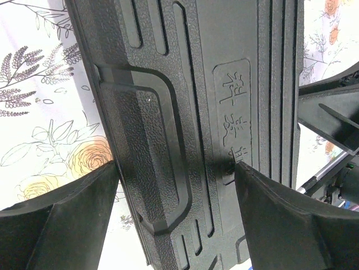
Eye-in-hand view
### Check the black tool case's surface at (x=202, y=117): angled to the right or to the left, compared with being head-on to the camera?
Right.

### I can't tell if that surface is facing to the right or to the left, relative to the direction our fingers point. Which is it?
Right.

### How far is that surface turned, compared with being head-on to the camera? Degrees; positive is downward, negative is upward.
13

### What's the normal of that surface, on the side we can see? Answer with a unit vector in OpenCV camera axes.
[0.50, 0.24, -0.83]

